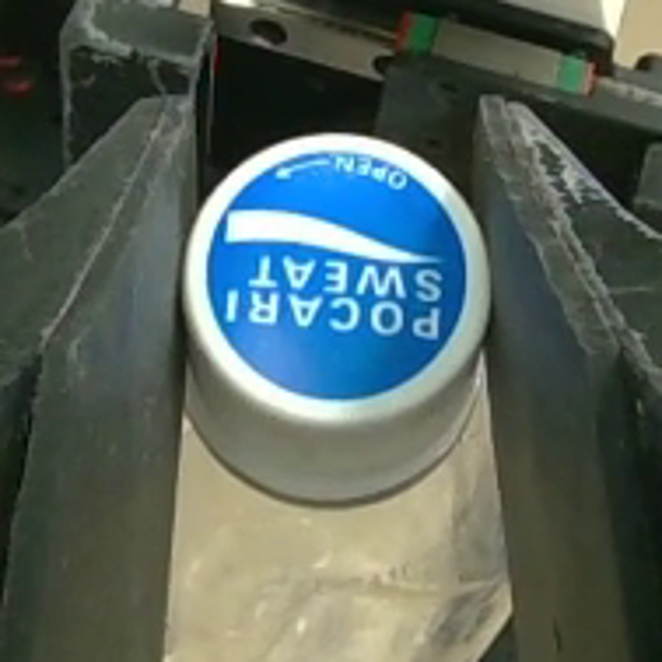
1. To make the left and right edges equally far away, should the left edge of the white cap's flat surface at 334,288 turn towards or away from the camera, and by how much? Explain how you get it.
Normal (right, down, forward): (0.05, -0.42, -0.90)
Result: turn it 3 deg away from the camera
